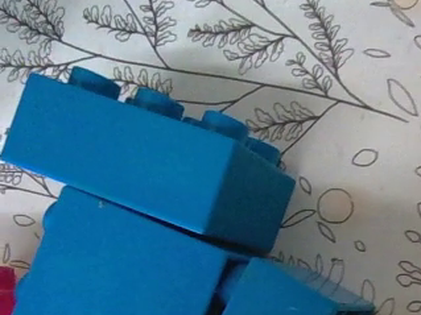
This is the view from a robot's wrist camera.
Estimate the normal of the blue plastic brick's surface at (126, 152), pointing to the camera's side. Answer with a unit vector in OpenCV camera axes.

[-0.49, -0.26, -0.83]

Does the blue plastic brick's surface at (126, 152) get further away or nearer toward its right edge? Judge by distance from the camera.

nearer

